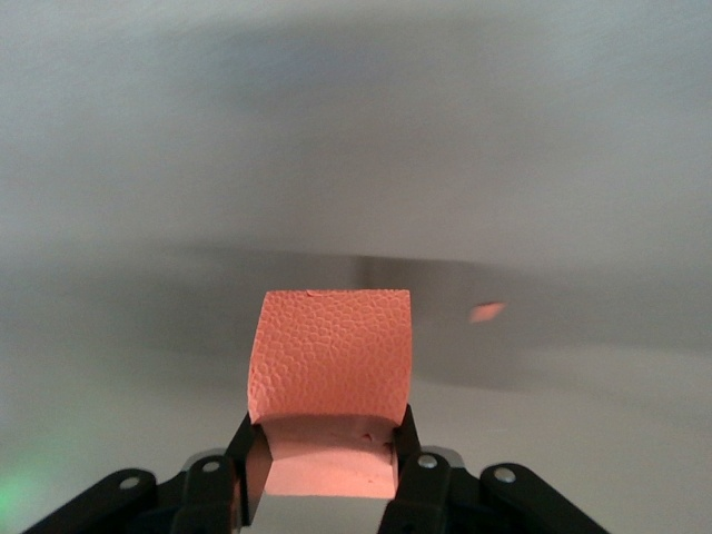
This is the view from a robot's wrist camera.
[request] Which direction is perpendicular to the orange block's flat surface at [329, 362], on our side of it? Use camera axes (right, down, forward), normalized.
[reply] x=-0.02, y=-0.67, z=-0.75
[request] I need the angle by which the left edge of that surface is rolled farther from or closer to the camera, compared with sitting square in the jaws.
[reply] Farther from the camera by 1°.
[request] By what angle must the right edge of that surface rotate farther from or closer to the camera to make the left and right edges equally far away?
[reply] Turn it farther from the camera by 4°.
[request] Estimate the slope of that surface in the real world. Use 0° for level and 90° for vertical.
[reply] 70°.
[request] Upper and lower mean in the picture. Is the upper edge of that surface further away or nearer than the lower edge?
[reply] Further away.
